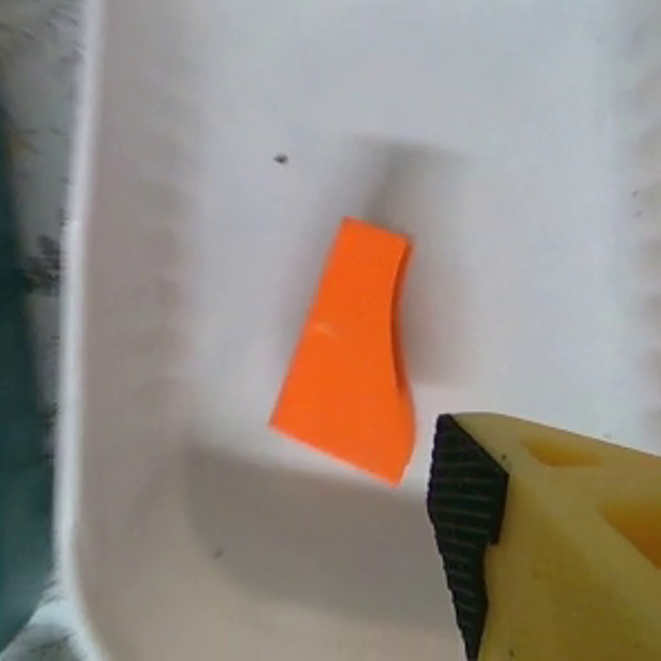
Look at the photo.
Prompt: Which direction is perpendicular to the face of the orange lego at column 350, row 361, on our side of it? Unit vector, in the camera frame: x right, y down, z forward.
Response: [-0.13, 0.05, -0.99]

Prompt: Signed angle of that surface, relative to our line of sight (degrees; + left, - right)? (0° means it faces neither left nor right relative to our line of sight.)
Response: 6

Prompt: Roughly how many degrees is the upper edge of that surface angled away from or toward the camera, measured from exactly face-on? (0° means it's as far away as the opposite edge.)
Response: toward by 5°

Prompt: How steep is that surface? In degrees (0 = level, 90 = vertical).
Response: 3°

